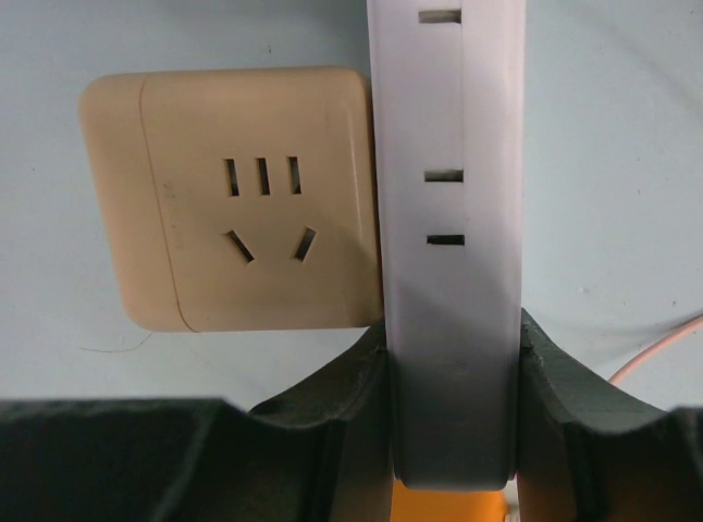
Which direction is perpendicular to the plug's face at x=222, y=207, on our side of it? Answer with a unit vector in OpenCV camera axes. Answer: [-0.19, 0.26, -0.95]
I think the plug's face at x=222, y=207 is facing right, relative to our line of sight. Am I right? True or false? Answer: false
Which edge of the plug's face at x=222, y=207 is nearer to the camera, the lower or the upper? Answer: upper
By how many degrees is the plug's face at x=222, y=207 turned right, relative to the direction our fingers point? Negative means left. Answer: 3
